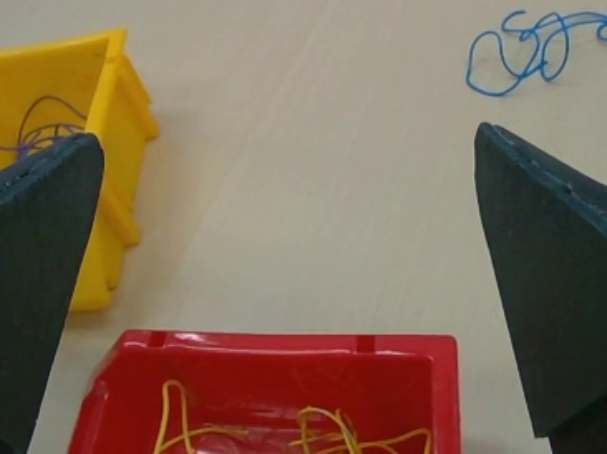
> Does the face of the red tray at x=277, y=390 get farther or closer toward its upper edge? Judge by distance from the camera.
Closer
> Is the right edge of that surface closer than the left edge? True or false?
True
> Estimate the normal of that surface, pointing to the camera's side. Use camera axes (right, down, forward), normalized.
x=-0.16, y=0.75, z=-0.64
